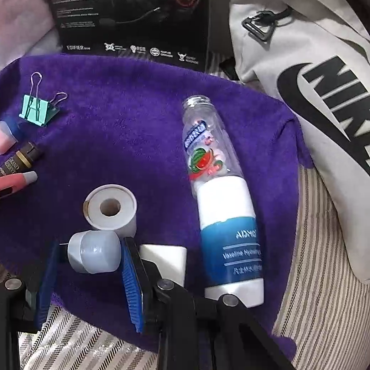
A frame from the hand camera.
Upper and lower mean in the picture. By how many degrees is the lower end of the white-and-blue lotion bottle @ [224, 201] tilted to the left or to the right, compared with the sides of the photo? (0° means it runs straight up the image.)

right by 12 degrees

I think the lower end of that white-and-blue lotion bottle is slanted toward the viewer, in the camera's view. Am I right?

yes

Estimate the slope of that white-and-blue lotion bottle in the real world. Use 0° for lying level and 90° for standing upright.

2 degrees

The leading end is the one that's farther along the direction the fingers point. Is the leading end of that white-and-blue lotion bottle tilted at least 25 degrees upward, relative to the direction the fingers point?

yes

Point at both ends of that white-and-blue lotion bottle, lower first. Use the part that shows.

[236, 310] and [191, 96]

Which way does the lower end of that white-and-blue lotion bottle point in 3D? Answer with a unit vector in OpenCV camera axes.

[0.15, 0.86, -0.48]

